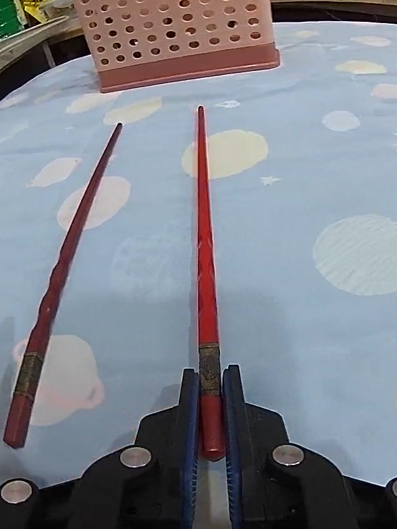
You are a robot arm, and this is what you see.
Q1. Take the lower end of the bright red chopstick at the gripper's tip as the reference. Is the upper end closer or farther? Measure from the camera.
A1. Farther.

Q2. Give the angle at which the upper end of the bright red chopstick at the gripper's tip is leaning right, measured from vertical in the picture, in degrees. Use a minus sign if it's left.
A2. -2

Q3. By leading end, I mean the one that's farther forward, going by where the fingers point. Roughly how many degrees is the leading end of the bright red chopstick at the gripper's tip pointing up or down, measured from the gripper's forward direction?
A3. 34° up.

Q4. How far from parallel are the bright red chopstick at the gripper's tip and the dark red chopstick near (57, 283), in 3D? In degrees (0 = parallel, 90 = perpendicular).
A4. 4°.

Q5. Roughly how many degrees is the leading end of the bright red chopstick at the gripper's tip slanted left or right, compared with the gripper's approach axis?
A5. 3° left.

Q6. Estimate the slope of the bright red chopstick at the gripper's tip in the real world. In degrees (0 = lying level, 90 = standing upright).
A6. 1°.

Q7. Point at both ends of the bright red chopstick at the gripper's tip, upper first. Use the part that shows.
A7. (200, 106) and (212, 462)

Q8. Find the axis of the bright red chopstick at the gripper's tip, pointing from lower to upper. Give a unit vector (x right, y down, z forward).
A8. [-0.01, -0.71, 0.70]

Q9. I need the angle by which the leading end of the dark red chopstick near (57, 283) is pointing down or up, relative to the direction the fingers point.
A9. 36° up.

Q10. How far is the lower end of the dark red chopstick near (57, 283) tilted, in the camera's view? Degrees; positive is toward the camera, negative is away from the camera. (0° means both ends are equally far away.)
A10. 44

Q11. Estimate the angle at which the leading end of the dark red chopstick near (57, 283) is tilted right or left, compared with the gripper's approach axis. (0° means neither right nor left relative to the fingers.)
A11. 1° right.

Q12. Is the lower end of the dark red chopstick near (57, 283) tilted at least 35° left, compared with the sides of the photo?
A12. Nope.

